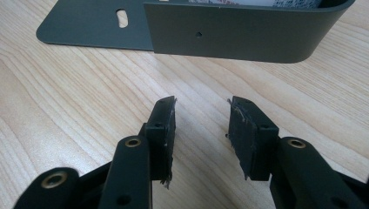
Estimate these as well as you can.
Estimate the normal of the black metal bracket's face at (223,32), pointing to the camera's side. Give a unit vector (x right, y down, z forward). (-0.11, 0.87, -0.48)
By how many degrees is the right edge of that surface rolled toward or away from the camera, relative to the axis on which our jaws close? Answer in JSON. {"direction": "toward", "degrees": 6}
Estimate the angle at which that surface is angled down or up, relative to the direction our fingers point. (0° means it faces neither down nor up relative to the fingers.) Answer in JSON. {"direction": "down", "degrees": 43}
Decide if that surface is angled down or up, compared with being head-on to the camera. down
